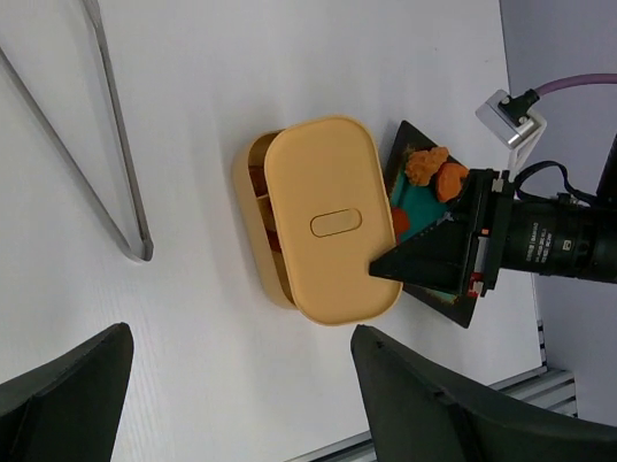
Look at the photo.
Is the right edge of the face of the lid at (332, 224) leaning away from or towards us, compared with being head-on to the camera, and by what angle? away from us by 7 degrees
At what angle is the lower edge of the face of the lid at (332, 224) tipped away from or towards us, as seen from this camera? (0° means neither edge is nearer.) towards us by 4 degrees
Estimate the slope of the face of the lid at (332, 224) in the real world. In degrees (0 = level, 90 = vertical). 31 degrees
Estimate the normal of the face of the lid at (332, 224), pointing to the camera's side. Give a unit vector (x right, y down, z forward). x=0.06, y=-0.06, z=-1.00
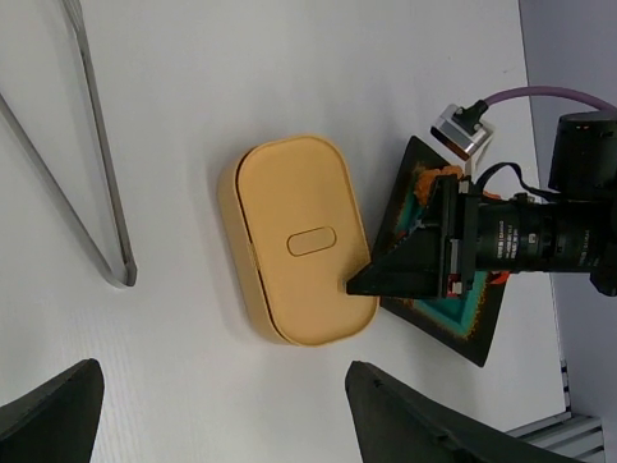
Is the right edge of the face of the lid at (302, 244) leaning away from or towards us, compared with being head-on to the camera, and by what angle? away from us by 30 degrees
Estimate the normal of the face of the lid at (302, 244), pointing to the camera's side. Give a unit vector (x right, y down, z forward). x=0.50, y=-0.15, z=-0.85
